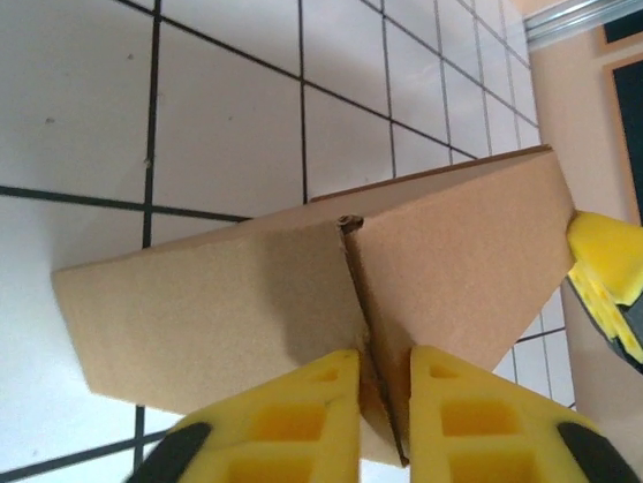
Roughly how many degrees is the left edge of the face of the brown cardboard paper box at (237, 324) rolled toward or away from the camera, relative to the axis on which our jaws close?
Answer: Away from the camera by 34 deg.
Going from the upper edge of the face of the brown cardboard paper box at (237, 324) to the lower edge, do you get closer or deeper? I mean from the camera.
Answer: Deeper.
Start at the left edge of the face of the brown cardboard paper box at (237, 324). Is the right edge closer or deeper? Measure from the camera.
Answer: Closer.
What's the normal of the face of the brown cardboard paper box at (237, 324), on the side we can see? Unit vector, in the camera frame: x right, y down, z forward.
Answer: (-0.64, 0.26, -0.72)
